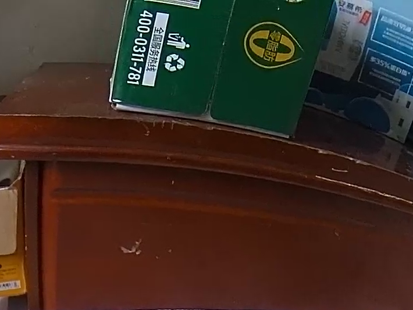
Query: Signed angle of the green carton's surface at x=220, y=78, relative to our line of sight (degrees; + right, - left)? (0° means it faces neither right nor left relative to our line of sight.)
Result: 11
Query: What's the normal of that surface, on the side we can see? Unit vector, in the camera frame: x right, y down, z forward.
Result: x=0.16, y=0.28, z=-0.95
